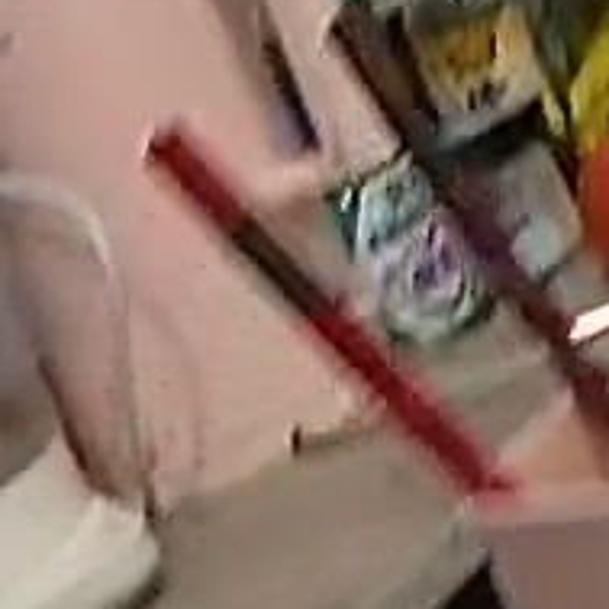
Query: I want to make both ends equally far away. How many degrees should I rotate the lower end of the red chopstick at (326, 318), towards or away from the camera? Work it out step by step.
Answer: Ends: lower (504, 501); upper (154, 132)
Axis, upper to lower (right, down, forward): [0.71, 0.70, 0.08]
Result: Turn it towards the camera by 5 degrees.
